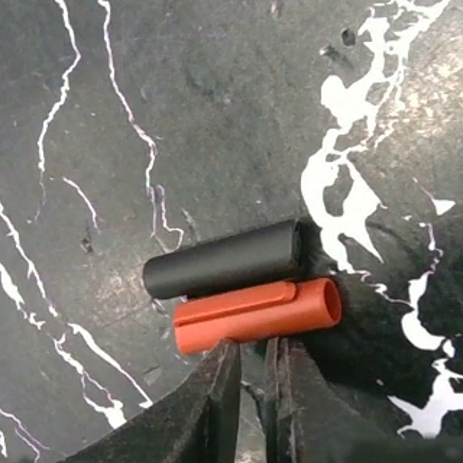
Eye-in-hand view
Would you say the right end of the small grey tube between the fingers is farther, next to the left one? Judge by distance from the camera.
No
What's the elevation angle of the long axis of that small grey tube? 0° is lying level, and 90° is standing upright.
0°
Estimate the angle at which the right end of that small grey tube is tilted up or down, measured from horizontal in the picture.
13° up
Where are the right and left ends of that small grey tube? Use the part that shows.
[307, 246] and [143, 284]
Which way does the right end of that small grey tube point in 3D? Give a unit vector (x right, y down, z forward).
x=0.85, y=-0.22, z=-0.48
